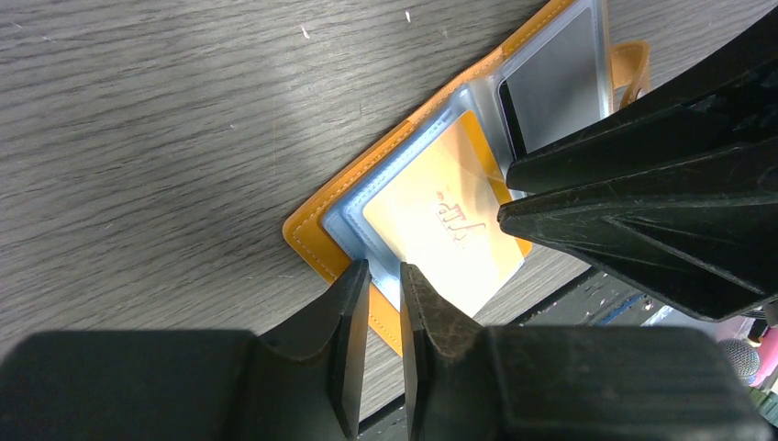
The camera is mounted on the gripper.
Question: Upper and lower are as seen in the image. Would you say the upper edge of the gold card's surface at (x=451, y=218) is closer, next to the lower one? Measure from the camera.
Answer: Yes

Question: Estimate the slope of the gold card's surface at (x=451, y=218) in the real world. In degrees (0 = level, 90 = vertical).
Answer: 3 degrees

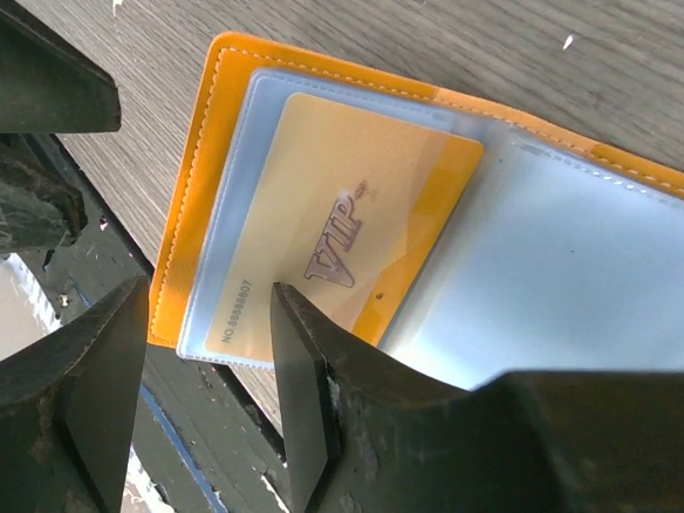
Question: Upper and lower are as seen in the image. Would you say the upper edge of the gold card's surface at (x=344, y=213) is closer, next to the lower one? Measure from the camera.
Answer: Yes

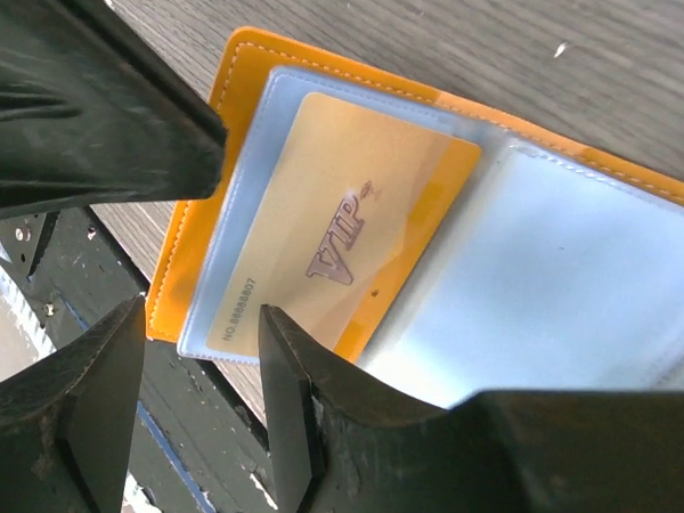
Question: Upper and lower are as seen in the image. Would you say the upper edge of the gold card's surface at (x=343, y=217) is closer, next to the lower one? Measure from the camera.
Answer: Yes

